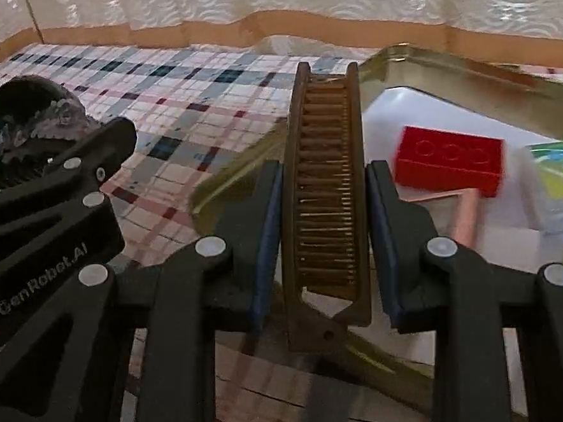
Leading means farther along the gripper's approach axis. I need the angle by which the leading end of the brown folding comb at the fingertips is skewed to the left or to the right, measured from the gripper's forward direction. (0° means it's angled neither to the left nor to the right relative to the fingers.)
0 degrees.
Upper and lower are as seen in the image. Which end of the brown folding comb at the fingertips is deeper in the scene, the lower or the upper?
The upper end.
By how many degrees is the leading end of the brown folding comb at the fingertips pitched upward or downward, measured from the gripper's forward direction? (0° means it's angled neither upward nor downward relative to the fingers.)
32 degrees upward.
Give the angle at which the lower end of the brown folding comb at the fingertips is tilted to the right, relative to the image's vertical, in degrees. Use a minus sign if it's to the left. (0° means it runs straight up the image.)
1
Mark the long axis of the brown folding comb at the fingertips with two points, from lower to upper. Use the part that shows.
(327, 355) and (324, 63)
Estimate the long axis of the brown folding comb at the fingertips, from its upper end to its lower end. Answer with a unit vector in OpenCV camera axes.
[-0.05, 0.92, -0.38]
